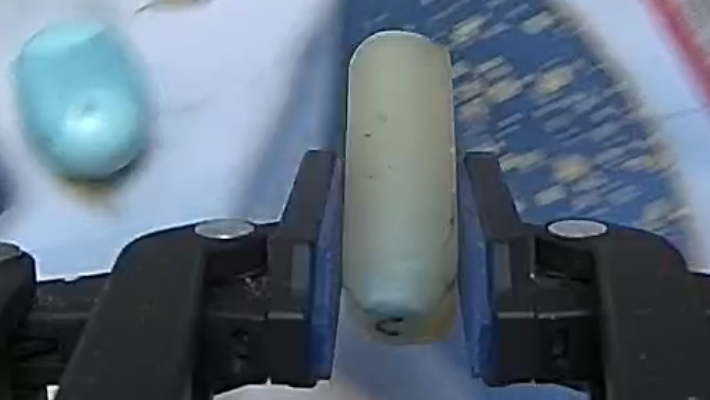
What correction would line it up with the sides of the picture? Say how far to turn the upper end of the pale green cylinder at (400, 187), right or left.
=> Turn it 1° left.
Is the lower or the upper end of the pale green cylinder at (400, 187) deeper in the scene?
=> The upper end.
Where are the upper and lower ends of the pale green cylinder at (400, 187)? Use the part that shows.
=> (403, 30) and (398, 343)
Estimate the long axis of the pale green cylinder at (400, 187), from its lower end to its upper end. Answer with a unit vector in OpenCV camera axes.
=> [0.04, -0.90, 0.43]
